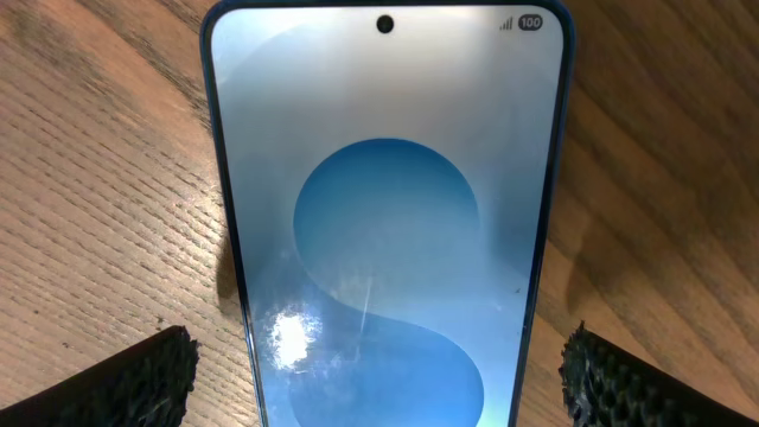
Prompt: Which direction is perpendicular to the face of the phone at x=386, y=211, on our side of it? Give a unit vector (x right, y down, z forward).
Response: [0.00, 0.34, -0.94]

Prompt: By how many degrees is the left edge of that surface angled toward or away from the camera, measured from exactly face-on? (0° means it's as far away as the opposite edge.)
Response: 1° toward the camera

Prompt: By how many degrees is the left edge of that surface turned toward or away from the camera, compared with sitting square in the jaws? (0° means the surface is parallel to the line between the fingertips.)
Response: 0°

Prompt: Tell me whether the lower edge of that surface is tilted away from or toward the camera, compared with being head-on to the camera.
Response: away from the camera

